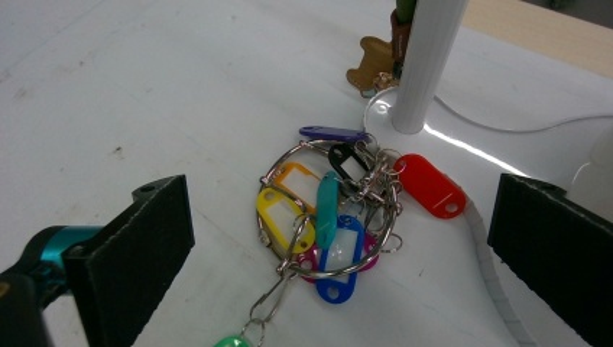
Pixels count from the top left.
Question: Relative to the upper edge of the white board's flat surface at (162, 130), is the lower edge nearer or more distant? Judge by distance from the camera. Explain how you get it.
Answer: Normal (right, down, forward): (-0.11, -0.44, -0.89)
Result: nearer

